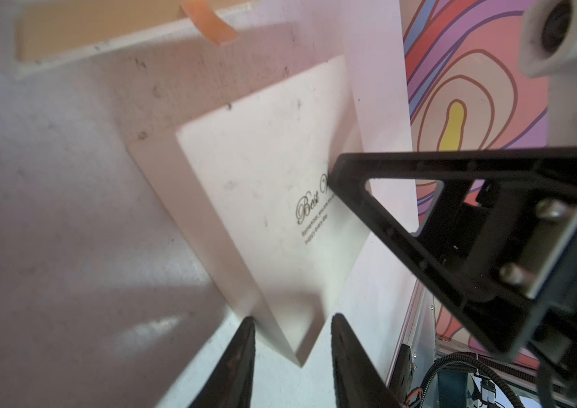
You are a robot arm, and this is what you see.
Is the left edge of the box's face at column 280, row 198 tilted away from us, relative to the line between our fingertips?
no

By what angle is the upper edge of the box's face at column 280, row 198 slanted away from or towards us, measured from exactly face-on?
towards by 4 degrees

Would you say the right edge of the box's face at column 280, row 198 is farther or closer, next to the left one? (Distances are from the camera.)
farther

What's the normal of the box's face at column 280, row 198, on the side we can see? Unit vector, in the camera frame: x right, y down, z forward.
x=0.73, y=0.06, z=-0.68

